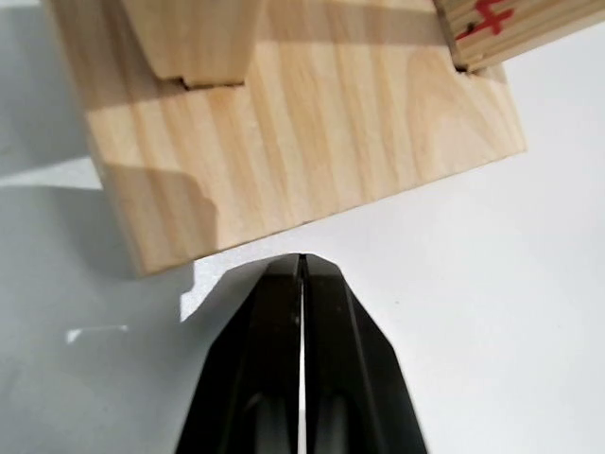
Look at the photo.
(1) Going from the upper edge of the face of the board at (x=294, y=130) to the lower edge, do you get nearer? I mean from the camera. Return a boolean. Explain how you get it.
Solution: Normal (right, down, forward): (0.42, -0.11, -0.90)
Result: True
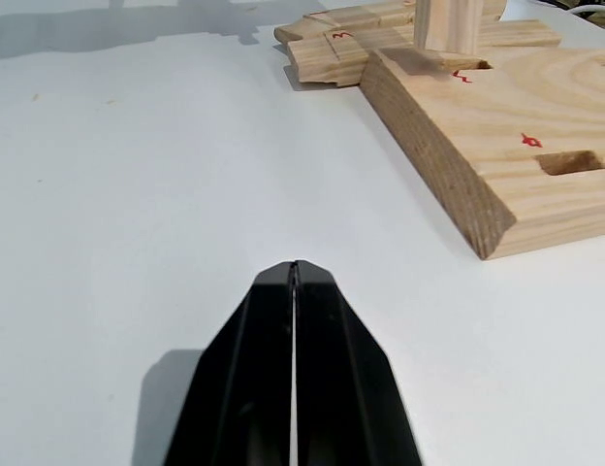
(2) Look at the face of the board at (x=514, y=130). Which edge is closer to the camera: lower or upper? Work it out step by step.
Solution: Normal (right, down, forward): (0.07, -0.63, -0.78)
Result: Lower
